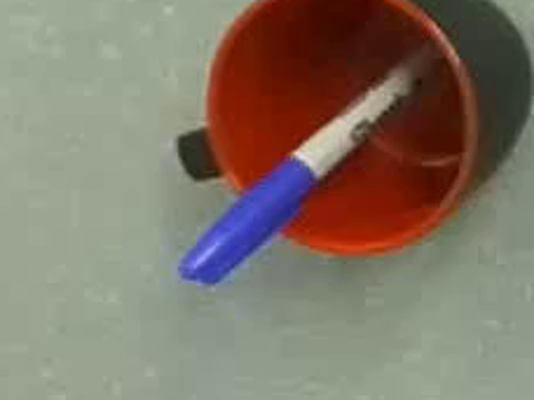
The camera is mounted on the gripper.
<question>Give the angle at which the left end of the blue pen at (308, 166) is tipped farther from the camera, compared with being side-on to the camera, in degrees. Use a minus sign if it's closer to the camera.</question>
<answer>-23</answer>
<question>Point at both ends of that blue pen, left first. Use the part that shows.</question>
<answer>(187, 279) and (425, 57)</answer>
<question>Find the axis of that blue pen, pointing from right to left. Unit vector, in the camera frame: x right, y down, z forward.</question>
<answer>[-0.66, 0.66, -0.36]</answer>
